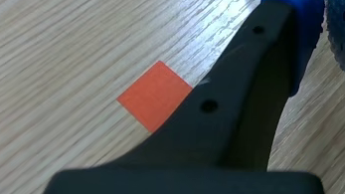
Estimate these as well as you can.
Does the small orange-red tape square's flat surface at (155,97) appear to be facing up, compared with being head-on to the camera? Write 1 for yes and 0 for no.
1

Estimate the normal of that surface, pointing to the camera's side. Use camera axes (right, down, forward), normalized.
x=-0.25, y=-0.32, z=-0.91

